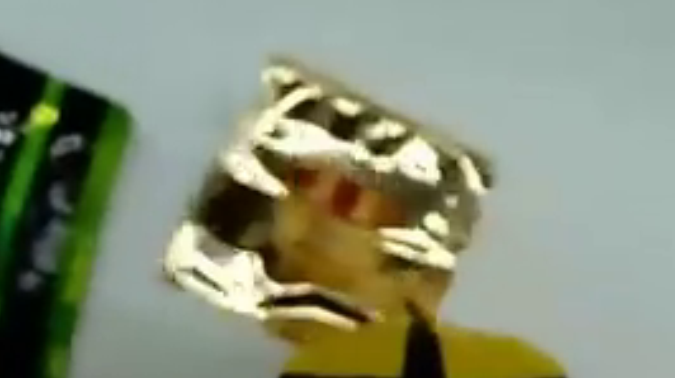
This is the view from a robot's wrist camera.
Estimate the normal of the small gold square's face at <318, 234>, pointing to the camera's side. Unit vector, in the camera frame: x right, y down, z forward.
[0.01, -0.07, -1.00]

